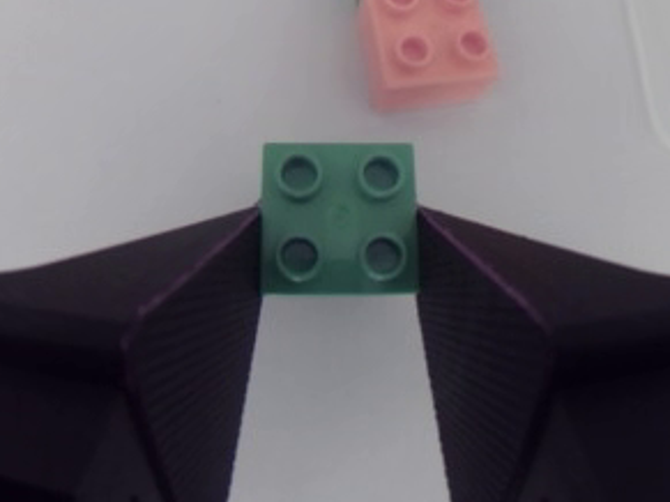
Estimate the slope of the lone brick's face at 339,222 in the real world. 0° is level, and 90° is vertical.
4°
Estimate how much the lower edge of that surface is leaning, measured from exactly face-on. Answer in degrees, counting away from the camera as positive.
-7
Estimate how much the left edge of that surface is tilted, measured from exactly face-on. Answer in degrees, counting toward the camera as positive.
1
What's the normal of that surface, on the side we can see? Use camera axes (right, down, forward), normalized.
x=0.01, y=-0.07, z=-1.00
